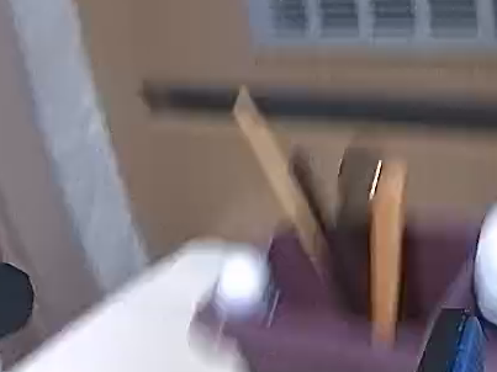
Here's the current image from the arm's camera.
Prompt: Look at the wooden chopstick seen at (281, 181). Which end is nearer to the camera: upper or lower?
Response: the lower end

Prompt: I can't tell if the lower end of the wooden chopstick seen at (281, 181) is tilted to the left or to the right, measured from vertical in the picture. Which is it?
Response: to the right

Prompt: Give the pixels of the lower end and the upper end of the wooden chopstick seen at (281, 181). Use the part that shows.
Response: (329, 269) and (237, 91)

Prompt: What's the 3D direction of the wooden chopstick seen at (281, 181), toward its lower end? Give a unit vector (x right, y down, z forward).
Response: [0.43, 0.84, -0.32]

